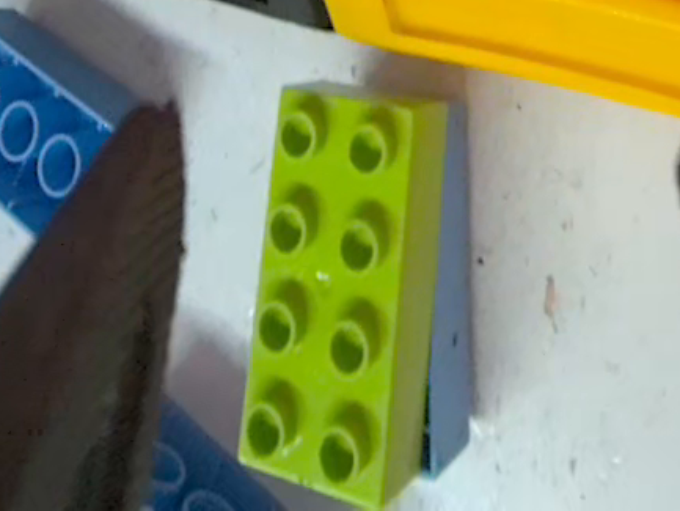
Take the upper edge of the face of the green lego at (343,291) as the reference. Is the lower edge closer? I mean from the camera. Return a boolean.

False

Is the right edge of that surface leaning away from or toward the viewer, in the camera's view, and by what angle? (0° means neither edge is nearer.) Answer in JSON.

{"direction": "toward", "degrees": 27}

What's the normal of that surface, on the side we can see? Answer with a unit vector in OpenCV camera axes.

(-0.45, 0.16, -0.88)

